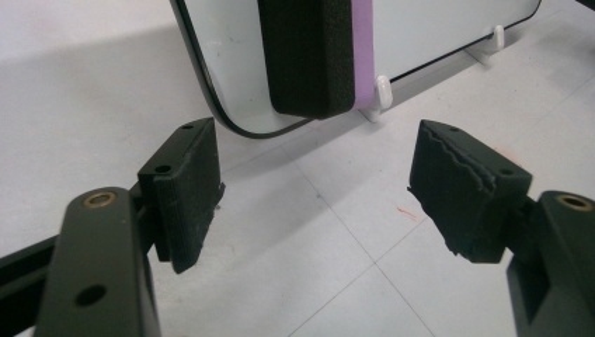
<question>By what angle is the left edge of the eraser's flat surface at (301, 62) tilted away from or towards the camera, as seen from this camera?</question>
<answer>away by 49 deg</answer>
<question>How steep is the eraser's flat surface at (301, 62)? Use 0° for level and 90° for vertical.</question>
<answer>81 deg</answer>
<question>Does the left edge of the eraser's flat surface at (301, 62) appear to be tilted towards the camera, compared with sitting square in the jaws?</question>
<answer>no</answer>
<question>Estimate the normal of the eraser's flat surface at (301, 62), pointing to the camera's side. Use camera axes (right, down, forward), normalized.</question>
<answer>[-0.76, 0.31, -0.57]</answer>
